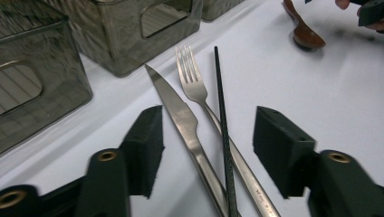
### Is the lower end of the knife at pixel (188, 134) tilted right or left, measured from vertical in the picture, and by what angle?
27 degrees right

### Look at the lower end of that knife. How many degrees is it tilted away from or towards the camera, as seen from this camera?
33 degrees towards

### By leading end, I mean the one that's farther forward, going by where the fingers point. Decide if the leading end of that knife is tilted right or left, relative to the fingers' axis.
left

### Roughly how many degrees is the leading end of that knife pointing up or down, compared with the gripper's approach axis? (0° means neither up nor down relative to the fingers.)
35 degrees up

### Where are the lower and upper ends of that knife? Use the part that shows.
(229, 214) and (151, 61)

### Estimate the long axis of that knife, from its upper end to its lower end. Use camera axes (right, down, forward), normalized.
[0.41, 0.72, -0.56]

